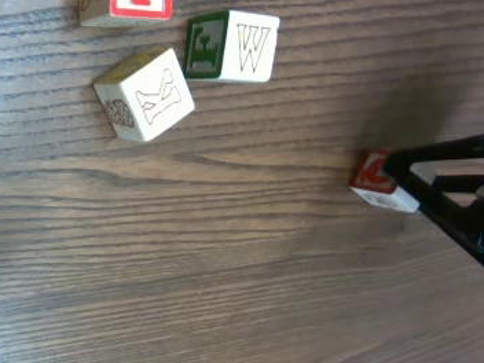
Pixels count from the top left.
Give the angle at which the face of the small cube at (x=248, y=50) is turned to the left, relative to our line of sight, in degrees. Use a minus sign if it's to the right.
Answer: -43
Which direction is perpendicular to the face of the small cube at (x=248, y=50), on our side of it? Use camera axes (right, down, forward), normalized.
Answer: x=0.68, y=0.20, z=-0.71
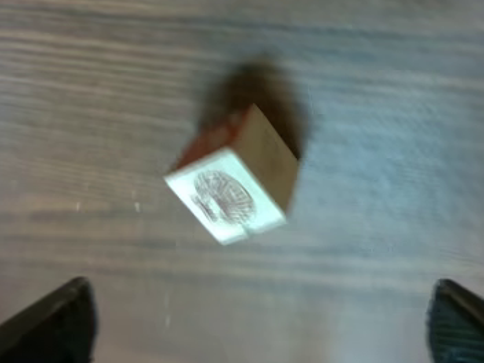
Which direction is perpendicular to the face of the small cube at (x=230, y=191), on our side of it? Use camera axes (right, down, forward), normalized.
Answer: x=-0.25, y=0.59, z=-0.77
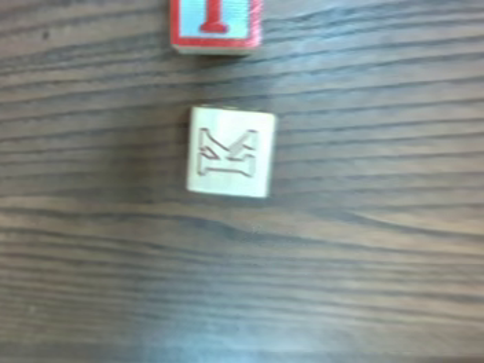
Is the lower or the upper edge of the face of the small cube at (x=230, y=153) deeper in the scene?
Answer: lower
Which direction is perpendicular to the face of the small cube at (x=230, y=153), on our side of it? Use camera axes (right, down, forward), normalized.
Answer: x=0.00, y=0.21, z=-0.98
